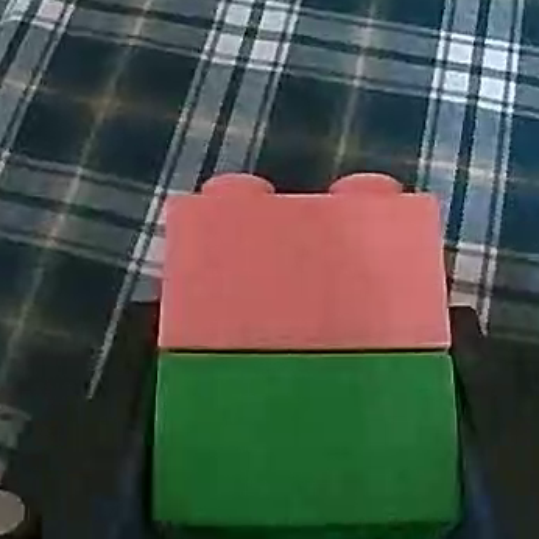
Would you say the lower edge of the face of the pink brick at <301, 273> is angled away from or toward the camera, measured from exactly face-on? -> toward
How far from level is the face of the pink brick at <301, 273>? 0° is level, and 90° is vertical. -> 1 degree
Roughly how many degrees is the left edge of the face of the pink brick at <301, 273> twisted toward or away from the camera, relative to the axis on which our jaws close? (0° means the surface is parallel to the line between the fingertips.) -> 1 degree away
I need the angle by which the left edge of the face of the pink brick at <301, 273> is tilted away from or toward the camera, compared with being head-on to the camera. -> 0 degrees
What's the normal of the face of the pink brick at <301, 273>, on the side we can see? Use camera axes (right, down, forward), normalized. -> x=-0.03, y=-0.40, z=-0.92
